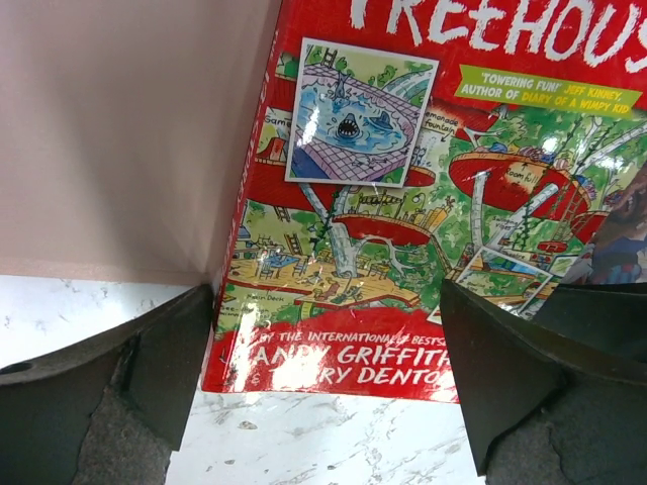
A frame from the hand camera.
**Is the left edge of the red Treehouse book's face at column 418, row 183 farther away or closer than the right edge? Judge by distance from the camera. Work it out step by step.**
Normal (right, down, forward): [0.17, 0.52, -0.84]
Result: Closer.

